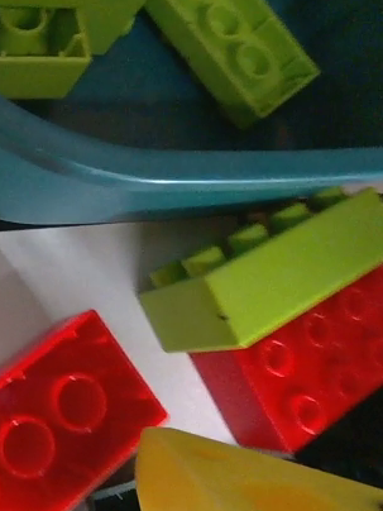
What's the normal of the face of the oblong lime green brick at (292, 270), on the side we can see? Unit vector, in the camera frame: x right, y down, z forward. (0.59, -0.21, -0.78)
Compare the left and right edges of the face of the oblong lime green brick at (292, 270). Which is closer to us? the left edge
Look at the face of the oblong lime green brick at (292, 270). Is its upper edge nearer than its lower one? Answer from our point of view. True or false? false
